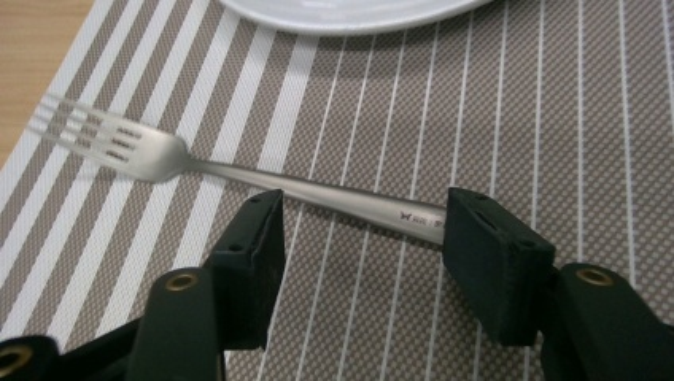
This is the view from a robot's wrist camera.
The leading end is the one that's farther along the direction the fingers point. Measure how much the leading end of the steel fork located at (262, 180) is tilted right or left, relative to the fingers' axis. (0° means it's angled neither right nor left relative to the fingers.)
left by 68 deg
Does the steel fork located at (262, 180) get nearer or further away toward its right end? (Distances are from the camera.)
nearer
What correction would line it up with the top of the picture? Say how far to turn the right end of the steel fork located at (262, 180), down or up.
turn it up by 14 deg
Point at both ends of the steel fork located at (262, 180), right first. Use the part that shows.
(446, 224) and (28, 124)
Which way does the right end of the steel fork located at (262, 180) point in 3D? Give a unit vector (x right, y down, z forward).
[0.93, 0.22, -0.31]
